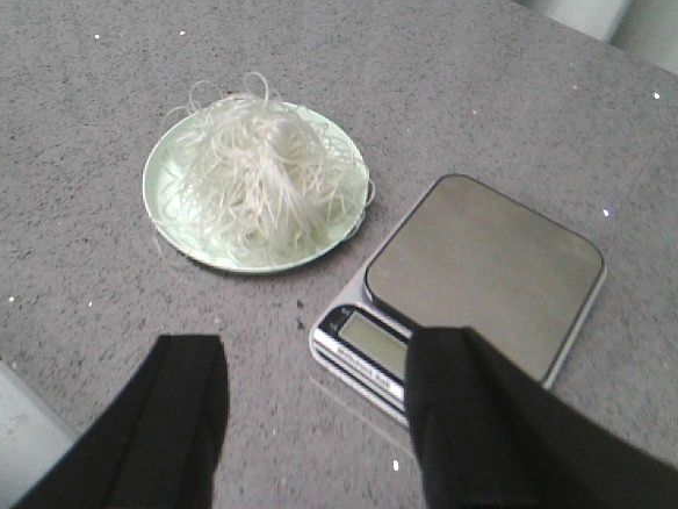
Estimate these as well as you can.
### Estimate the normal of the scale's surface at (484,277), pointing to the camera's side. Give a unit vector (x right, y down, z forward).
x=0.10, y=-0.53, z=-0.84

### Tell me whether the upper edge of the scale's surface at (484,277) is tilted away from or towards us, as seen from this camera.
Away from us.

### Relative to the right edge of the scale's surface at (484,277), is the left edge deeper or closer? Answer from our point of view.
Closer.

